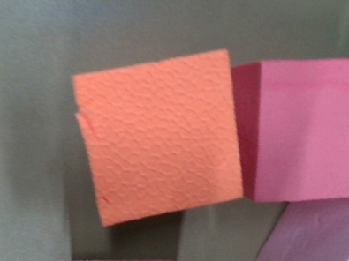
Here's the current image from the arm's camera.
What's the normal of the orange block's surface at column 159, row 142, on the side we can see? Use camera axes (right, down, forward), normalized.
[0.23, 0.07, -0.97]

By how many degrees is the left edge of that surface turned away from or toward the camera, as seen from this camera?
toward the camera by 11°

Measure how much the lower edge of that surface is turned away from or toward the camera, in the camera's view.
away from the camera by 6°

